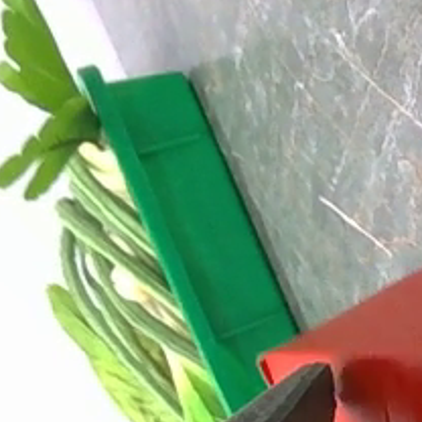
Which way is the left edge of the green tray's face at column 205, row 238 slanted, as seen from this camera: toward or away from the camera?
toward
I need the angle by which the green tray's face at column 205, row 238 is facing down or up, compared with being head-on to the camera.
16° up
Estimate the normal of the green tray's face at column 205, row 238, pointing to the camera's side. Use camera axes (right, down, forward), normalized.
(0.26, -0.30, -0.92)
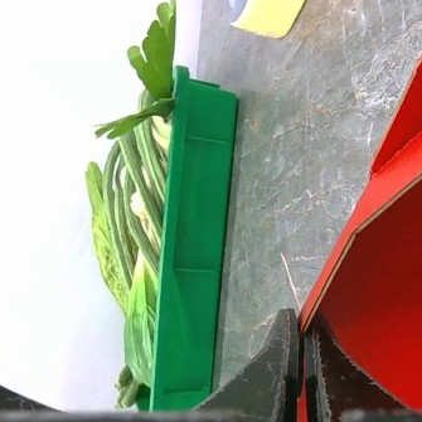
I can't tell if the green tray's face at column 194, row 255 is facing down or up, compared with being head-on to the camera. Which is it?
down
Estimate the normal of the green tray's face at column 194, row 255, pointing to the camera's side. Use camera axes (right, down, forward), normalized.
(0.37, 0.09, -0.92)
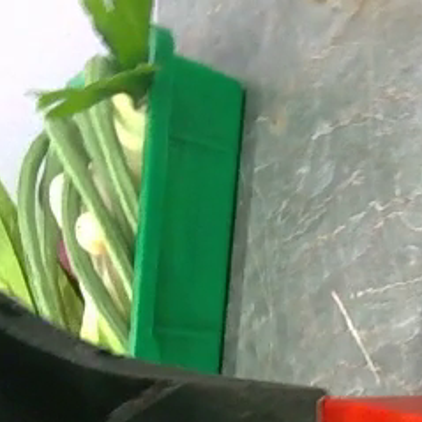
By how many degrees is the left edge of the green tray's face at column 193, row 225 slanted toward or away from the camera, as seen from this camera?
29° toward
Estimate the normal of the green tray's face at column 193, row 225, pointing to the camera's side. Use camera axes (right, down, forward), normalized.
(0.51, -0.02, -0.86)
